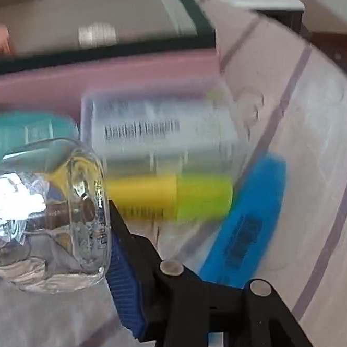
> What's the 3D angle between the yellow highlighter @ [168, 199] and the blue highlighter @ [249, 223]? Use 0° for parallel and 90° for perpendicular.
62°
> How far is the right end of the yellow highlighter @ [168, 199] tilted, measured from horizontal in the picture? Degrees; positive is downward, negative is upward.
2
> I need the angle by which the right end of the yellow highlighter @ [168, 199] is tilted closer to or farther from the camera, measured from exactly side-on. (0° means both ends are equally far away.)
6° farther
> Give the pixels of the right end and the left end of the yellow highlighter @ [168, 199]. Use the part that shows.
[232, 200] and [104, 196]
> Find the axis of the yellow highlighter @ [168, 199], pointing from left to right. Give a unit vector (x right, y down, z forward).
[0.99, 0.04, 0.10]
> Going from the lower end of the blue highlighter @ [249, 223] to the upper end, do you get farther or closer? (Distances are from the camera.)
Farther
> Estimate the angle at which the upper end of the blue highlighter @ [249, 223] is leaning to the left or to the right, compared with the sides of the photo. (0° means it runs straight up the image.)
23° right
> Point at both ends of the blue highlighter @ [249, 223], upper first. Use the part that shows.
[274, 155] and [218, 287]
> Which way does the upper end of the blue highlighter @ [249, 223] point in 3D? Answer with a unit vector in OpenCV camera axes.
[0.45, -0.73, 0.52]
